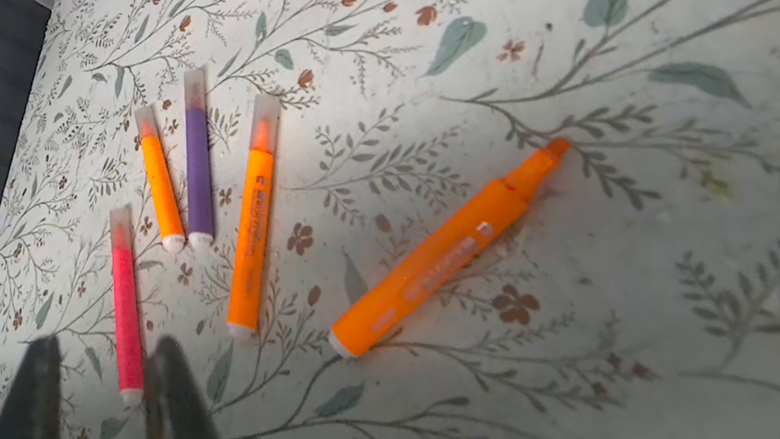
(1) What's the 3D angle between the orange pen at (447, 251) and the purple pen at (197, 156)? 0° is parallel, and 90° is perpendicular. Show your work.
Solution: Ends: right (569, 142); left (336, 351)
Axis, left to right (right, down, forward): [0.70, -0.68, -0.20]
Other ends: upper (193, 68); lower (202, 248)
Other axis, lower to upper: [-0.19, -0.89, 0.42]
Result: 67 degrees.
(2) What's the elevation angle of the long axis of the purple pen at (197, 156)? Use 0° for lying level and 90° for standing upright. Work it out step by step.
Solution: Ends: upper (193, 68); lower (202, 248)
Axis, lower to upper (right, down, forward): [-0.19, -0.89, 0.42]
Up: [-0.53, -0.27, -0.81]
Result: 0 degrees.
